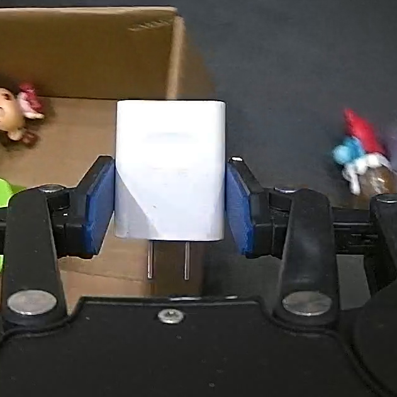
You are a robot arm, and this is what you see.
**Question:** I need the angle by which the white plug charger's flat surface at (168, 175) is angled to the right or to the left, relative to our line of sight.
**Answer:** left by 4 deg

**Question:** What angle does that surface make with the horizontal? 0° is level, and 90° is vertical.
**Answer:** 19 deg

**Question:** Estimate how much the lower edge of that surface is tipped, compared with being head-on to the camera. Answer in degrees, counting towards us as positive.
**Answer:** -2

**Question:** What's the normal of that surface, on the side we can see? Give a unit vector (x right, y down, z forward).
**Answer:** x=-0.01, y=0.09, z=-1.00

